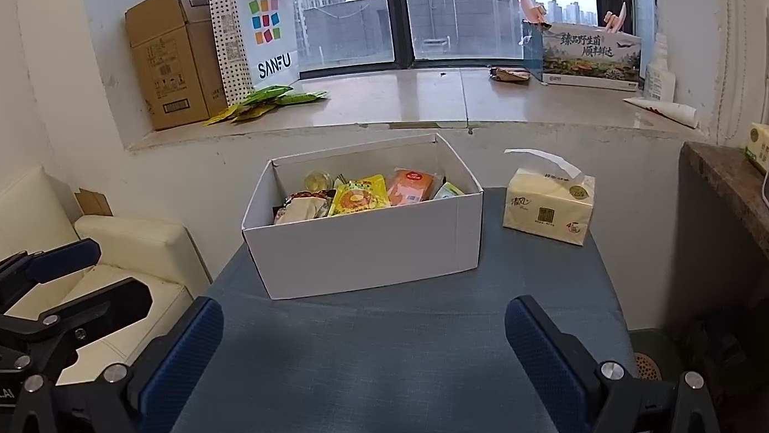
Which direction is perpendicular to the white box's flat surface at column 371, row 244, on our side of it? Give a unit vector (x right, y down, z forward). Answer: [0.13, 0.54, -0.83]
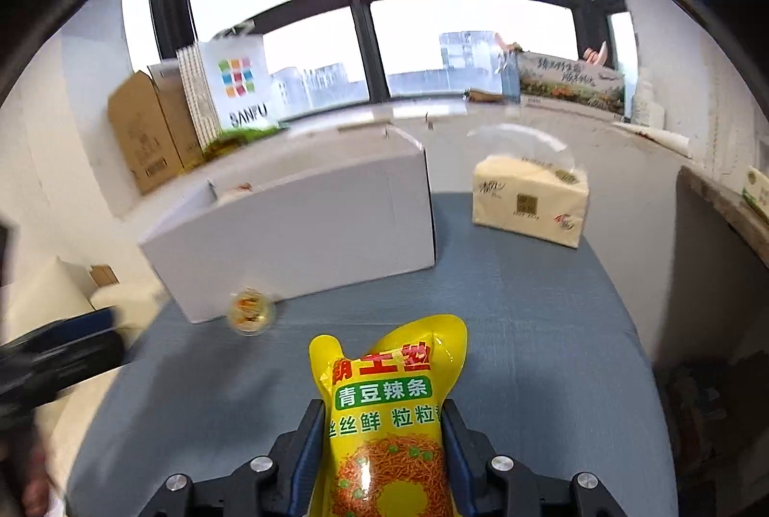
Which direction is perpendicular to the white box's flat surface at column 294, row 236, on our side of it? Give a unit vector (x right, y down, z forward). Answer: [0.13, 0.52, -0.84]
